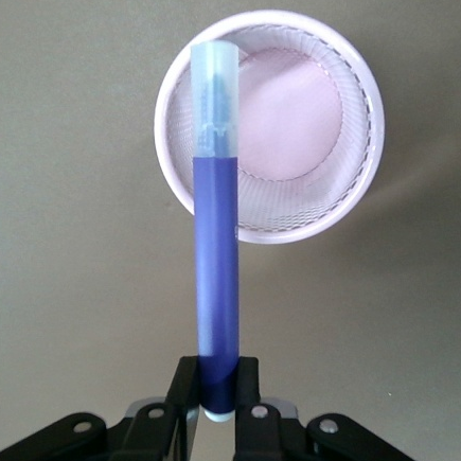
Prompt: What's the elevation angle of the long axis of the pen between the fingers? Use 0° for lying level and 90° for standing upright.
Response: 9 degrees

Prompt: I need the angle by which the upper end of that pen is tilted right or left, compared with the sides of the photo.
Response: 0 degrees

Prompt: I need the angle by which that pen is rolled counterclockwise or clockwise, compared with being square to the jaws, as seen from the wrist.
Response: 2 degrees clockwise

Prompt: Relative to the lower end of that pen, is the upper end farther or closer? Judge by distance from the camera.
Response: closer

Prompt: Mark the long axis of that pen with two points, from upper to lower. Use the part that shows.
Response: (217, 40) and (217, 421)

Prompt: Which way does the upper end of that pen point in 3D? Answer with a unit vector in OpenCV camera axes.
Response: (0.01, -0.98, -0.19)

